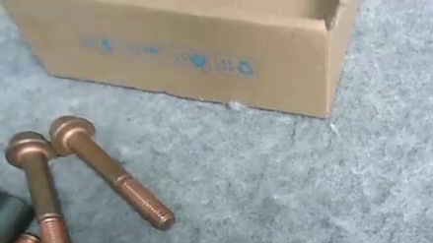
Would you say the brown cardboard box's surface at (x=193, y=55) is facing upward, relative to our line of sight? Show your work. Normal (right, down, forward): [-0.33, 0.73, -0.59]
Result: no
